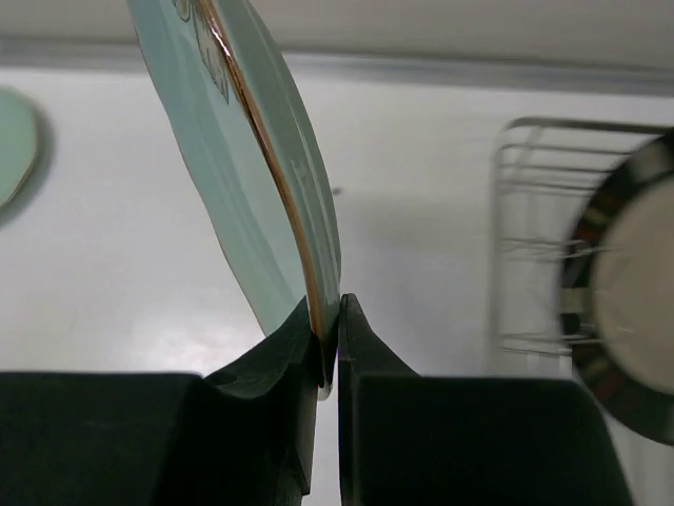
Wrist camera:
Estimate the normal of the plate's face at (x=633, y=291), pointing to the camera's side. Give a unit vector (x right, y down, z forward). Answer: x=-0.81, y=-0.18, z=-0.55
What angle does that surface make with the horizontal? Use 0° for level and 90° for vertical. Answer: 50°
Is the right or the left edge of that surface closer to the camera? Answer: the right edge
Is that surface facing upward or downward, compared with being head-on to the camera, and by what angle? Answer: upward by 7°
